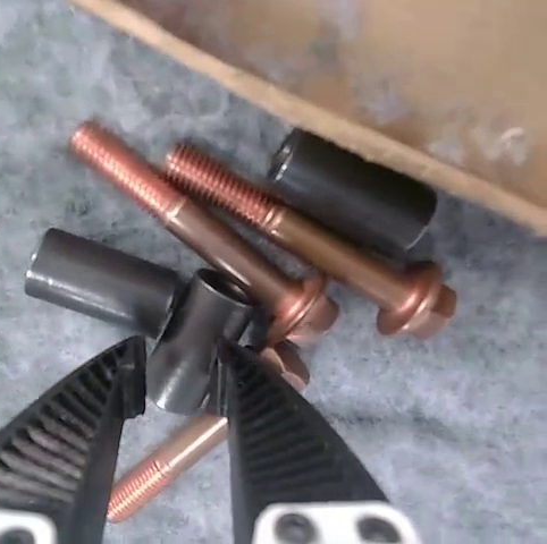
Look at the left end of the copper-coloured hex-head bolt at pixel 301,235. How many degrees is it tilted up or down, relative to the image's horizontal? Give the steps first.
Ends: left 168,155; right 447,323
Result: 31° up.

